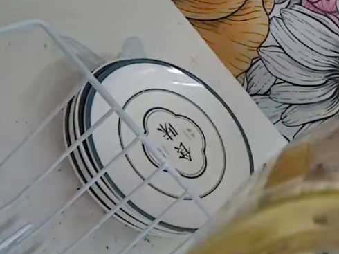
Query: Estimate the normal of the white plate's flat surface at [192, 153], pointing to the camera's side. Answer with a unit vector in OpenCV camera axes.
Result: [0.54, -0.52, -0.66]
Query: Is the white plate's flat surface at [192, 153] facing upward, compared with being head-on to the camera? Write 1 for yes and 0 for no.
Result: 1
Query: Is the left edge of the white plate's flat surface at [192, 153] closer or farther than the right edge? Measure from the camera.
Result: Closer.
